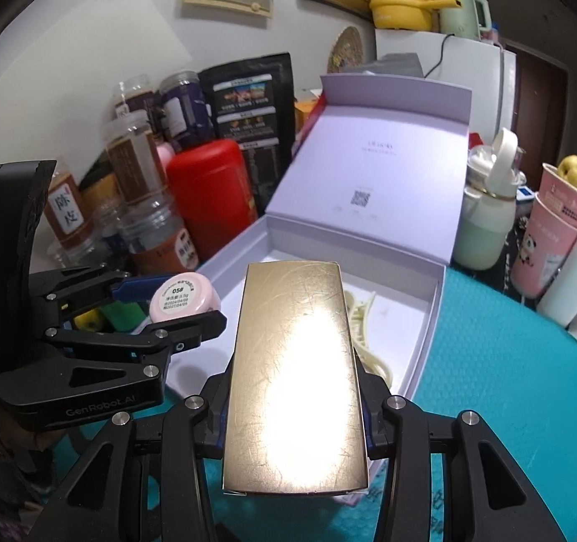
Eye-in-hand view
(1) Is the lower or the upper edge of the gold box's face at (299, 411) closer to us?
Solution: Lower
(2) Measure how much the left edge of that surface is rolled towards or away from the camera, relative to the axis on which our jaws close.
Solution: 0 degrees
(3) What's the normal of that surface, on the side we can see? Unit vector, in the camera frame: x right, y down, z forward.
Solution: (-0.02, -0.73, -0.68)
